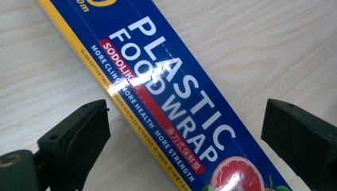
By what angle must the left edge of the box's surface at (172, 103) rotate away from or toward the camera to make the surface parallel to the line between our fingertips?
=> turn it away from the camera by 12 deg
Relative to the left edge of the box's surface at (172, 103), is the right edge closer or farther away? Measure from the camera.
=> farther away
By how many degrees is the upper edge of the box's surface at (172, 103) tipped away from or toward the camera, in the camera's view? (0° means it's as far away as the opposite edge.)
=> away by 6 deg
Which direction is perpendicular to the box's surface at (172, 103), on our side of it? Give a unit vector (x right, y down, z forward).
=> (0.21, -0.15, -0.97)
